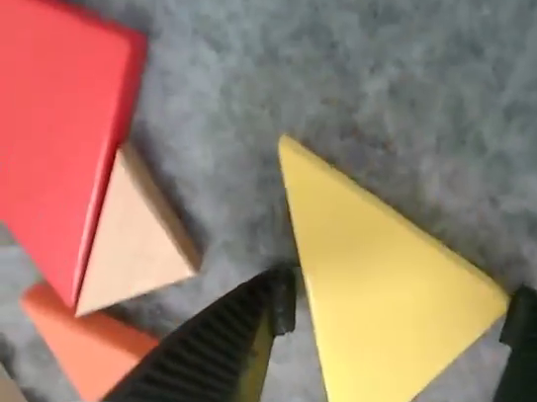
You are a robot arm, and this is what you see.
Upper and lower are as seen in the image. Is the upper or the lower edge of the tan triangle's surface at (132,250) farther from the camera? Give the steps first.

Normal (right, down, forward): (-0.13, 0.40, -0.91)
Result: the lower edge

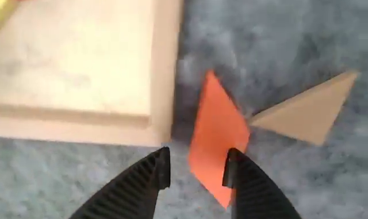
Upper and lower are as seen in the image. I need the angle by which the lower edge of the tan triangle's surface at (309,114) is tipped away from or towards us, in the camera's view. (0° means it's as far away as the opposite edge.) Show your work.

Normal (right, down, forward): (-0.13, 0.42, -0.90)
Result: away from us by 27°

